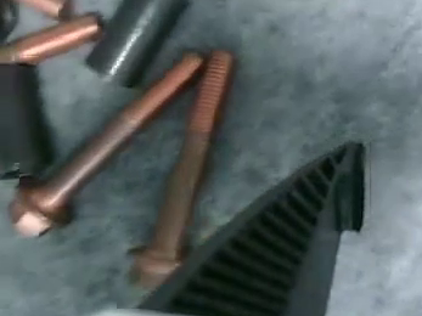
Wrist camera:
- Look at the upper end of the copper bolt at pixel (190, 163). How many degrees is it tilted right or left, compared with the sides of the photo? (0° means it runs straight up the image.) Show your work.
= Ends: upper (224, 51); lower (153, 288)
Result: 17° right.
